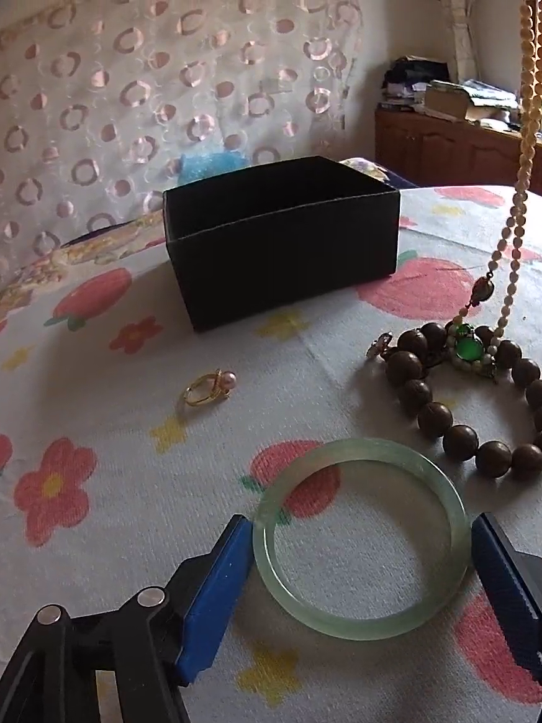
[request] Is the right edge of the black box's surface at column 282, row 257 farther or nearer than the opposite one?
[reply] Farther
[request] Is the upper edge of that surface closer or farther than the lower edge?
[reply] Closer
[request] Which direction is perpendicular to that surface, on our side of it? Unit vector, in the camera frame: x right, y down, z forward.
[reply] x=0.29, y=0.60, z=-0.74
